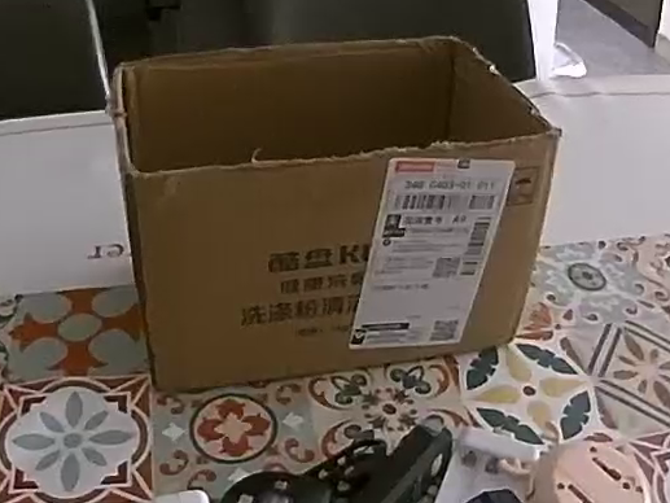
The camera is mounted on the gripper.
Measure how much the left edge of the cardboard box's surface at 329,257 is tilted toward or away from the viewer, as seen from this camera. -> Toward by 17 degrees.
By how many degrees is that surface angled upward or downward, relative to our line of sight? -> Down by 37 degrees.
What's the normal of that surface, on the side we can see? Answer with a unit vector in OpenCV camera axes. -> (0.25, 0.58, -0.78)
